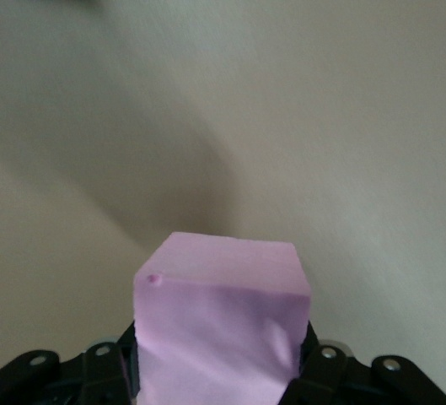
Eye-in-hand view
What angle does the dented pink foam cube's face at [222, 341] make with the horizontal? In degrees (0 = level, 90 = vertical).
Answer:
4 deg
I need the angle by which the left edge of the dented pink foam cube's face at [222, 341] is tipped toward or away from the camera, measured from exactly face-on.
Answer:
5 deg away
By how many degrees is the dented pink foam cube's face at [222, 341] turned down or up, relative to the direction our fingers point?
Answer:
7 deg down
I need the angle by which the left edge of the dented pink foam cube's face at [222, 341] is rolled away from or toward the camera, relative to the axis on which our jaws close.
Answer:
1 deg away
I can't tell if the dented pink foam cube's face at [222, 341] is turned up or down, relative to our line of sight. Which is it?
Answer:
Down
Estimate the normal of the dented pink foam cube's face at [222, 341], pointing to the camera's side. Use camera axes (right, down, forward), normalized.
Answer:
x=-0.08, y=0.19, z=-0.98
